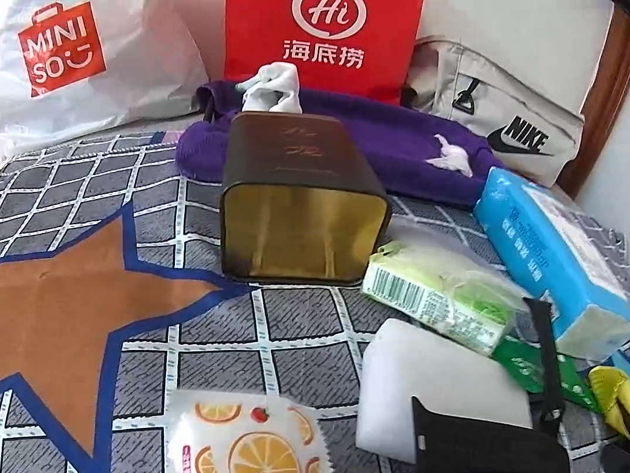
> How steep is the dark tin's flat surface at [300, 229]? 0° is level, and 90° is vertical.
89 deg
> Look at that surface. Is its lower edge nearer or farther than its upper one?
farther
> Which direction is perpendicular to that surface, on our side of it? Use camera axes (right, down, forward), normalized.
(0.11, 0.61, -0.78)
